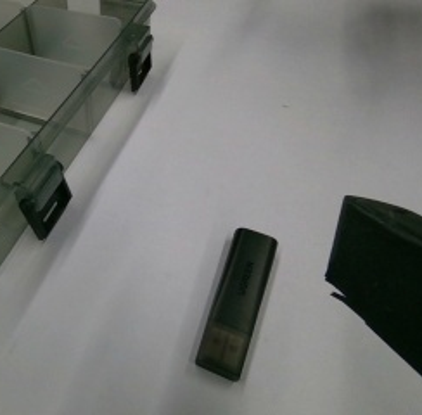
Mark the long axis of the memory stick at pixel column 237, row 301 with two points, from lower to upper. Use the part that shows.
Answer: column 217, row 374 and column 257, row 231
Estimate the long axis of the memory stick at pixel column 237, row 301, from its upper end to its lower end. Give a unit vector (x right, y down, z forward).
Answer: (-0.28, 0.74, -0.61)
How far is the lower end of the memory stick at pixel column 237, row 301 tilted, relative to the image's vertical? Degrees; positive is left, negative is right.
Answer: 16
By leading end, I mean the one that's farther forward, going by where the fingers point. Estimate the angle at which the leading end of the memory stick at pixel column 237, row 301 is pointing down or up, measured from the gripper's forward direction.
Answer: up by 37°
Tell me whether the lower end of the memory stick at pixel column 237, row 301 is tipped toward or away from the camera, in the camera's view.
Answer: toward
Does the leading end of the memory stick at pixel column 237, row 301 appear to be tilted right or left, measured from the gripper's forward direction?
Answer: right
